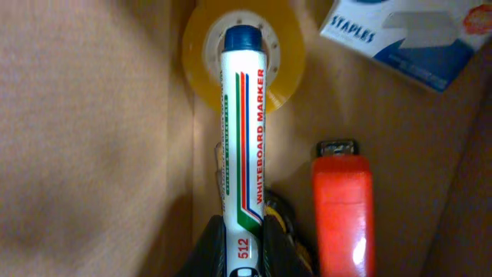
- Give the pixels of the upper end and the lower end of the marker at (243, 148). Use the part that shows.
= (245, 25) and (240, 276)
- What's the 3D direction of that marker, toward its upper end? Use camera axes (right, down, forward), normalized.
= (0.02, -0.99, -0.14)
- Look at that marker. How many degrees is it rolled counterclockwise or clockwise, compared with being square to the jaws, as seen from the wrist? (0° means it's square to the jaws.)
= 1° clockwise
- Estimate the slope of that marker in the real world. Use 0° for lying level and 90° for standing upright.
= 7°
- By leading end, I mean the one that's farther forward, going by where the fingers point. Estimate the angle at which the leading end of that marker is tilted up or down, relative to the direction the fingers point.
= 72° up
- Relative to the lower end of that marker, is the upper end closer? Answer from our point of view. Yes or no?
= Yes
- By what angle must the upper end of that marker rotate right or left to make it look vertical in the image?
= Turn it 1° left
